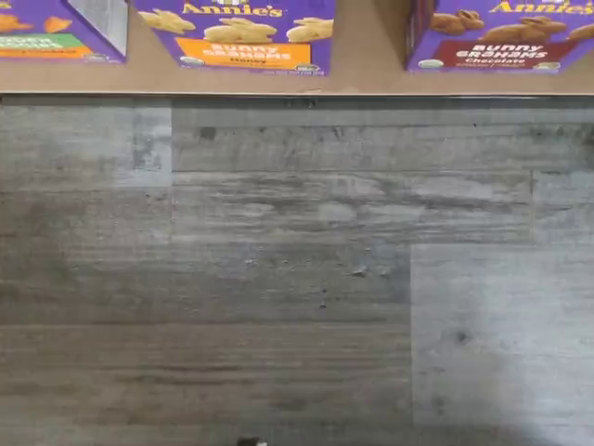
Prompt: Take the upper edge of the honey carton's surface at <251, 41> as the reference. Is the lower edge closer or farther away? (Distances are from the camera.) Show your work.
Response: Normal (right, down, forward): (-0.05, 1.00, -0.03)
Result: Farther away.

